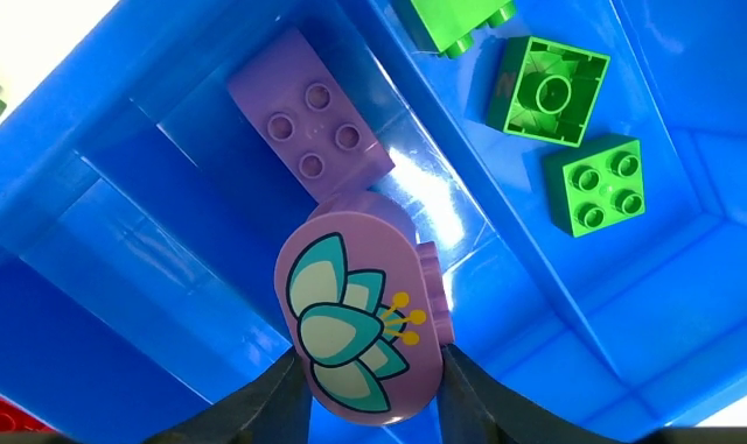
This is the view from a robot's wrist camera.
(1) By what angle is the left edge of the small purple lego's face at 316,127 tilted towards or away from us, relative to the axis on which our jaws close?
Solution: 4° towards
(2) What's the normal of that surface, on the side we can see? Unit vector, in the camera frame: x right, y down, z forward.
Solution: [0.06, 0.27, -0.96]
